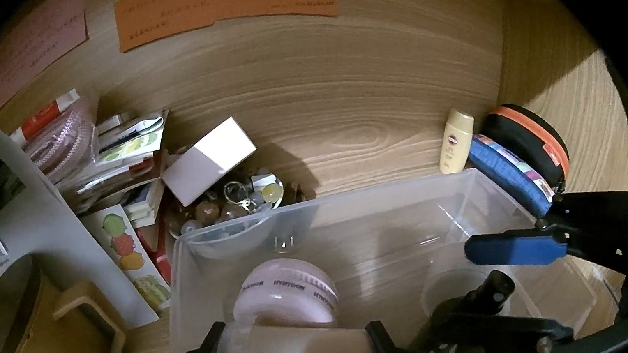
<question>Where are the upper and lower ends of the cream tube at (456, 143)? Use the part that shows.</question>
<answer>(461, 111) and (448, 176)</answer>
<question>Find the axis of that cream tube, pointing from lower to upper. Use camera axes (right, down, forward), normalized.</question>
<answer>[-0.06, -0.87, -0.48]</answer>
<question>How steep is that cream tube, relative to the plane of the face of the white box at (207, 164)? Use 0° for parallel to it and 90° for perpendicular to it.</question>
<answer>17 degrees</answer>
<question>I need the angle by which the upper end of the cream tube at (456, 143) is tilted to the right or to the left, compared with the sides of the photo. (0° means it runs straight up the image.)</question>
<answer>11 degrees right</answer>
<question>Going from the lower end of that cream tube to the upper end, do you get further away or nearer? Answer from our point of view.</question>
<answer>nearer</answer>
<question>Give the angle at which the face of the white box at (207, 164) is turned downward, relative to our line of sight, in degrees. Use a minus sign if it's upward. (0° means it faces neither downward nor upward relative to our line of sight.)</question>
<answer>7</answer>
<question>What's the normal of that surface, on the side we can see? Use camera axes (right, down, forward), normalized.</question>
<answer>[0.29, 0.17, -0.94]</answer>
